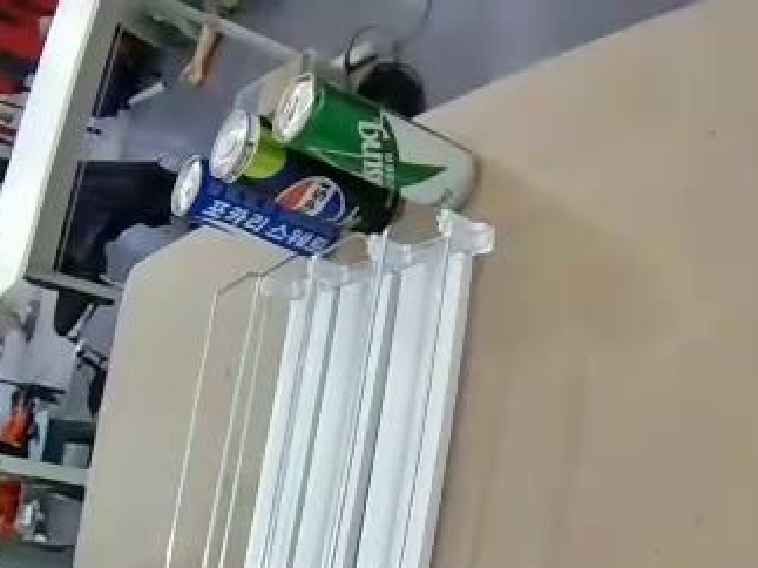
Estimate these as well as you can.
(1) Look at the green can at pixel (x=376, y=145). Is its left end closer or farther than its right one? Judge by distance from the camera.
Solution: Closer.
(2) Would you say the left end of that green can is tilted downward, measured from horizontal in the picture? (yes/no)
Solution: No.
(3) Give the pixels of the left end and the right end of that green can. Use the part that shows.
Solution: (x=278, y=104) and (x=471, y=190)
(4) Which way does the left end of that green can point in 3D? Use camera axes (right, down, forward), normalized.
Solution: (-0.83, -0.32, -0.46)
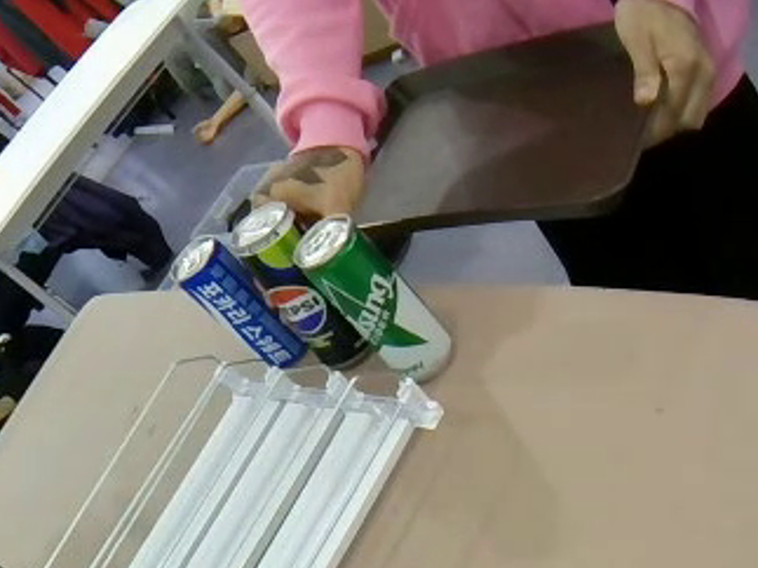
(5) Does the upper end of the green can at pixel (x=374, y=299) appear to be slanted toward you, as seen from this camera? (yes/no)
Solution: Yes.
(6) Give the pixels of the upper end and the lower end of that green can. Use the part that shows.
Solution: (x=308, y=230) and (x=438, y=371)
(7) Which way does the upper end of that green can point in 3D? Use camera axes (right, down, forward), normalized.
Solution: (-0.61, -0.67, -0.44)
